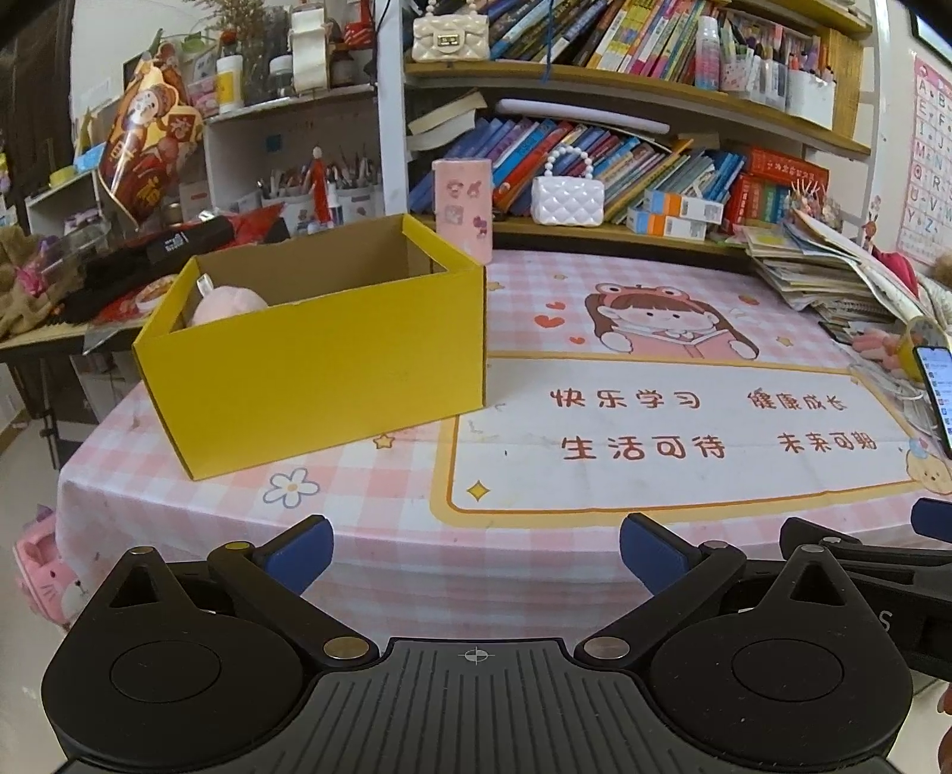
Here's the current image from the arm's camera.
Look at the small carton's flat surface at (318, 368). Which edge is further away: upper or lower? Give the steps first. Normal (right, down, forward): x=0.38, y=0.53, z=-0.76
Result: Lower
